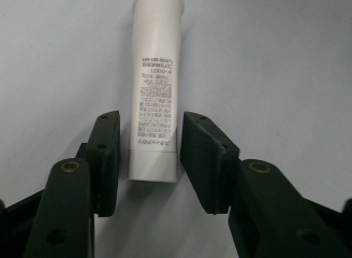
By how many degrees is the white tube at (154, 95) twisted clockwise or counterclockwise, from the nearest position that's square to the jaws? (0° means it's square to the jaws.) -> 6° clockwise
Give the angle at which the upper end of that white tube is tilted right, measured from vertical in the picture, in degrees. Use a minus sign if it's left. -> 4
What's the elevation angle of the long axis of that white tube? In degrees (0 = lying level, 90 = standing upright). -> 2°
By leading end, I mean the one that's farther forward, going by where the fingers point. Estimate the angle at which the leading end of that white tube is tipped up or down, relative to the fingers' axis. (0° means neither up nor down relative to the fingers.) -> 58° up
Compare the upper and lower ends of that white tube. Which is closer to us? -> the lower end
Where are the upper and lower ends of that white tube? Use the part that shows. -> (161, 0) and (149, 181)
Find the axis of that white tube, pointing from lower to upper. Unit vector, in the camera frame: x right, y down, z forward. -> x=0.04, y=-0.97, z=0.26
